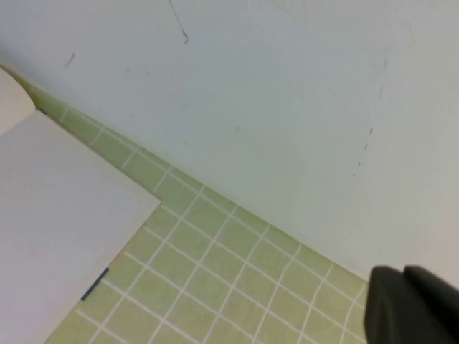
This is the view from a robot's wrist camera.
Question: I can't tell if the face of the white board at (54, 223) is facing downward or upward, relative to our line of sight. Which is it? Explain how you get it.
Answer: Normal (right, down, forward): x=0.39, y=-0.53, z=-0.75
Result: up

